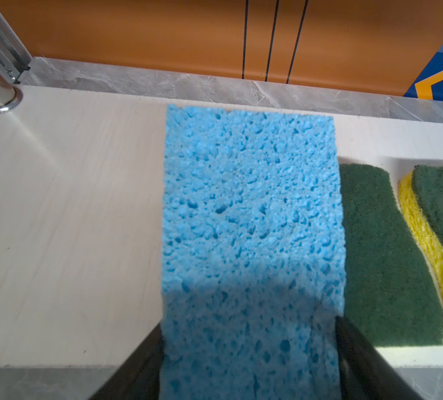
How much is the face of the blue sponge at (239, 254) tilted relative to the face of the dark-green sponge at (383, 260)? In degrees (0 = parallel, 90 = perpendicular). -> 12 deg.
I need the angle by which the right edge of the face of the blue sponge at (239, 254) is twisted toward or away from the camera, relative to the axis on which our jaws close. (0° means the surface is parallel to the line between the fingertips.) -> 10 deg away.
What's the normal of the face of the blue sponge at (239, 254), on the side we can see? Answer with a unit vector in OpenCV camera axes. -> (0.04, -0.22, -0.97)
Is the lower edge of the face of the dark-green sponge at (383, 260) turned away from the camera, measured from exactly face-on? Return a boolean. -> False
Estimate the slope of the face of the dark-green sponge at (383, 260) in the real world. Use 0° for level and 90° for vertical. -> 3 deg.
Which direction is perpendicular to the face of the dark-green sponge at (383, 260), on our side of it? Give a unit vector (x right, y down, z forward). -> (0.00, -0.42, -0.91)
